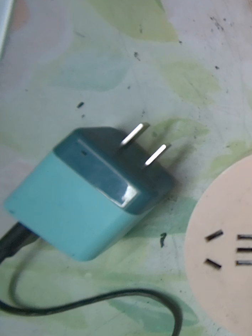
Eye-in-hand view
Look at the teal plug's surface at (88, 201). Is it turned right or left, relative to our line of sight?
left
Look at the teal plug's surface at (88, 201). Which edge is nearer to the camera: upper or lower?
upper
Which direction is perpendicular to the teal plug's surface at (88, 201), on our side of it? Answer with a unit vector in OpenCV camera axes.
x=-0.49, y=0.19, z=-0.85
